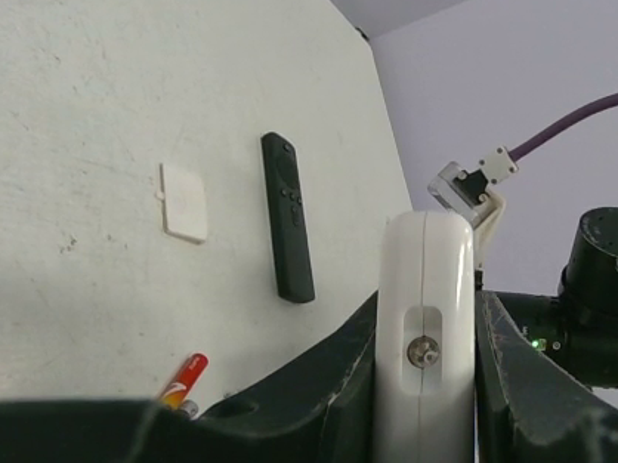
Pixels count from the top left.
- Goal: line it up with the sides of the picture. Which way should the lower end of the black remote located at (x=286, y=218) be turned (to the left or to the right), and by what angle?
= turn it left by 7 degrees
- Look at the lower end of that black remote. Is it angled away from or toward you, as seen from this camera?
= toward
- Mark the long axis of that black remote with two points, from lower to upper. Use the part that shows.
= (x=297, y=304) and (x=276, y=131)
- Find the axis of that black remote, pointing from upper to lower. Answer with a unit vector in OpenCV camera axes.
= [0.12, 0.91, -0.39]
